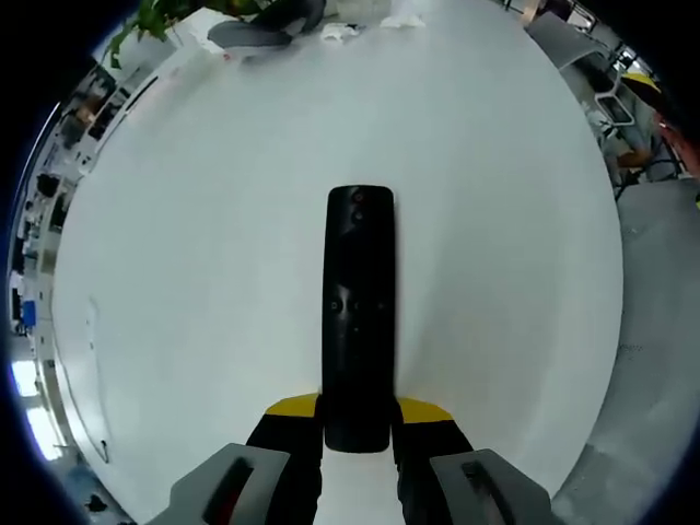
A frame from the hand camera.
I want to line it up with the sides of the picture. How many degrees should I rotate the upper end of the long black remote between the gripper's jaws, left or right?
turn it 2 degrees left
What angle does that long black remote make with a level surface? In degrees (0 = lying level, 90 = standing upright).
0 degrees
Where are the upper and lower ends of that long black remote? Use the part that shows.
x=362, y=185 and x=355, y=452
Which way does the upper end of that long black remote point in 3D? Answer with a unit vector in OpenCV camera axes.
(0.03, -0.98, 0.18)
